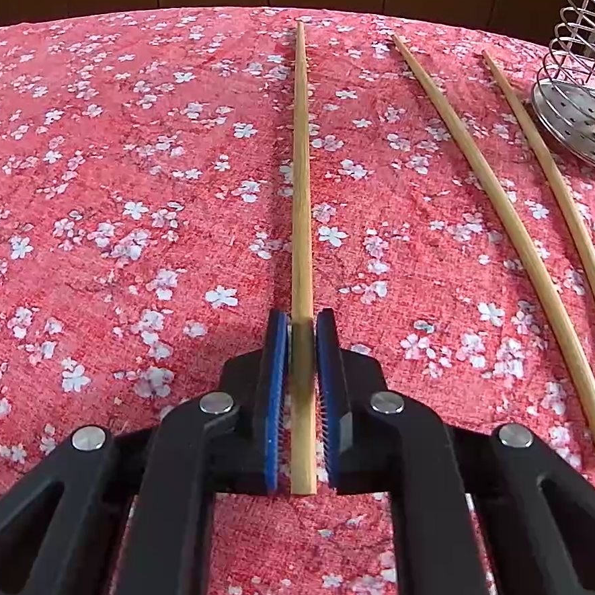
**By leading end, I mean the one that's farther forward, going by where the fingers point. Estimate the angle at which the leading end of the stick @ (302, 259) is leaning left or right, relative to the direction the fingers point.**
0°.

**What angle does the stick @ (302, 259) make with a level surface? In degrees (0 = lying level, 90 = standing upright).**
0°.

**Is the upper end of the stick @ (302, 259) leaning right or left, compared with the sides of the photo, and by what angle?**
0°.

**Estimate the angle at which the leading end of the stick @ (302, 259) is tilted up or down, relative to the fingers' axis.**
36° up.

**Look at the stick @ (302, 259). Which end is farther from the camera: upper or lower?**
The upper end.

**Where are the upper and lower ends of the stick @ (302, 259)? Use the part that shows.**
(300, 22) and (303, 494)

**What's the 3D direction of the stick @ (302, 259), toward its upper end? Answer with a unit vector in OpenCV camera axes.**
[0.00, -0.88, 0.47]

